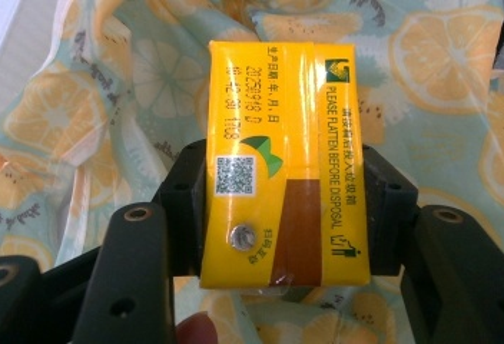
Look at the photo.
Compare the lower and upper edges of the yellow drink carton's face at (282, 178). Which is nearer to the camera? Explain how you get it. Normal (right, down, forward): x=0.01, y=-0.22, z=-0.97
Result: lower
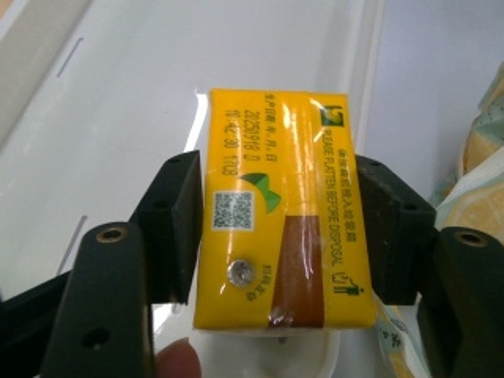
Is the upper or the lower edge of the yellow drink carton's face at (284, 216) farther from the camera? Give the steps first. Normal (right, down, forward): x=0.08, y=-0.36, z=-0.93
Result: upper
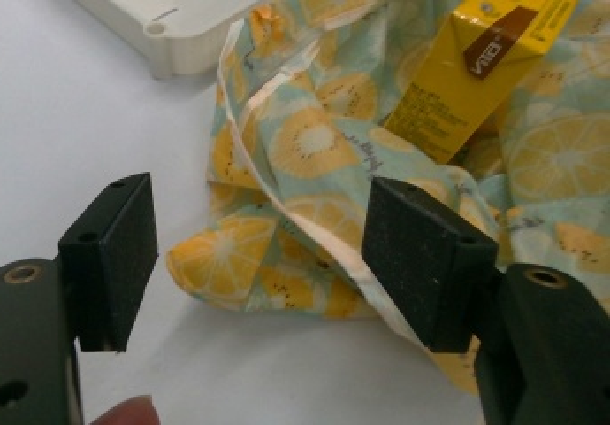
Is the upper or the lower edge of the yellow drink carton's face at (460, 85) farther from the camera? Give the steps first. Normal (right, down, forward): x=-0.53, y=0.64, z=-0.56
Result: lower
